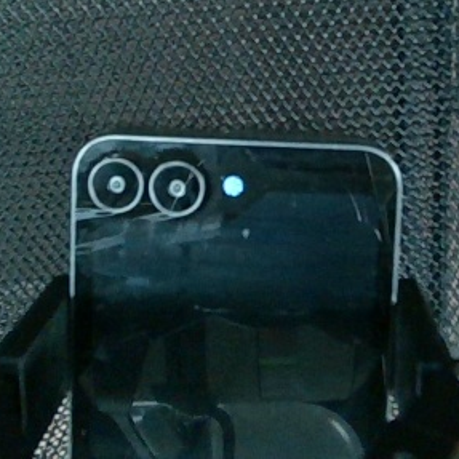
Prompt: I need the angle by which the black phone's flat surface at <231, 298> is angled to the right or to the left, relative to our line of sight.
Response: To the left by 5°

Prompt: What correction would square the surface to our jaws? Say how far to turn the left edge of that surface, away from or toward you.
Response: Turn it toward me by 1°

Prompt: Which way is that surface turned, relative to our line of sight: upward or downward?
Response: Downward

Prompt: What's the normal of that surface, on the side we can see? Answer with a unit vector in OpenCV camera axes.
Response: x=-0.08, y=0.26, z=-0.96

